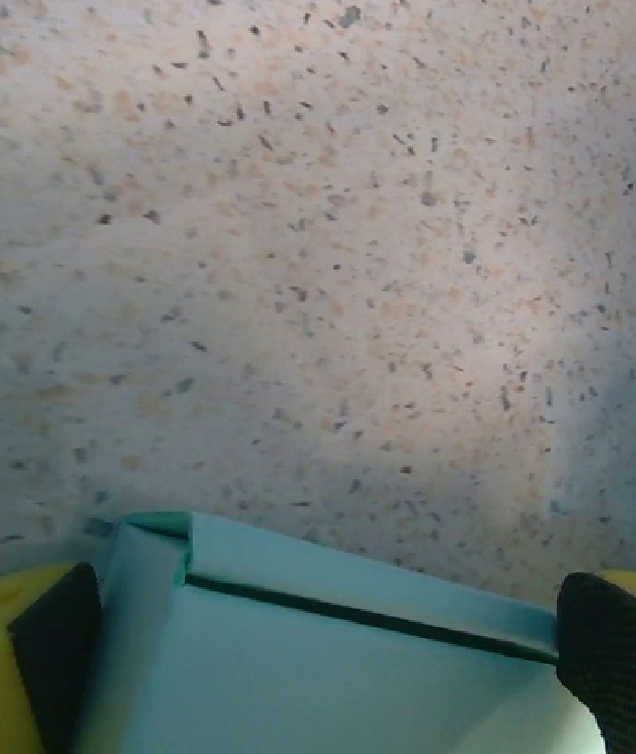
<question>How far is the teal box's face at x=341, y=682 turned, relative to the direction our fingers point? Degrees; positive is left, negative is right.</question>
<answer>-31</answer>
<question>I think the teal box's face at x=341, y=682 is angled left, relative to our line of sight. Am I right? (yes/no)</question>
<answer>no</answer>
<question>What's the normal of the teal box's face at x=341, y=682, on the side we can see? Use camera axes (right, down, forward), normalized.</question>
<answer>(0.44, 0.04, -0.90)</answer>
